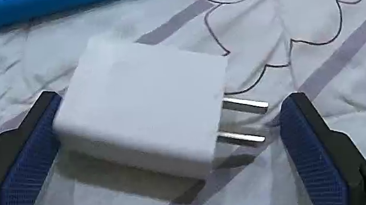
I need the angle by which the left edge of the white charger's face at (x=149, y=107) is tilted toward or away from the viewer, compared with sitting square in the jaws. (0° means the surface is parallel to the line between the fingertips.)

2° away

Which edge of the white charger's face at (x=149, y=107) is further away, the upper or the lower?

upper

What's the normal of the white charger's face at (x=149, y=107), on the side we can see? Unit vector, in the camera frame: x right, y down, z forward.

x=0.00, y=-0.44, z=-0.90

